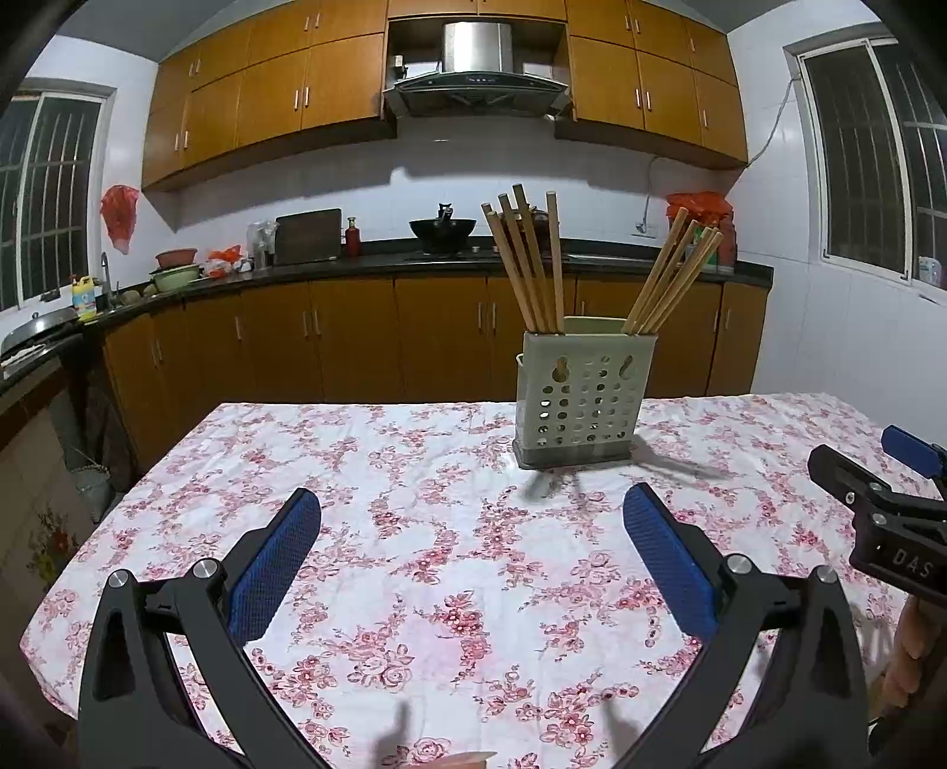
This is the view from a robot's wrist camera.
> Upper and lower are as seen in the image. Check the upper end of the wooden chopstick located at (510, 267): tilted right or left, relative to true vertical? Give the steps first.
Ends: upper (486, 202); lower (532, 332)
Axis, lower to upper (right, down, forward): [-0.35, -0.68, -0.65]
Up: [0.00, -0.93, -0.37]
Result: Left
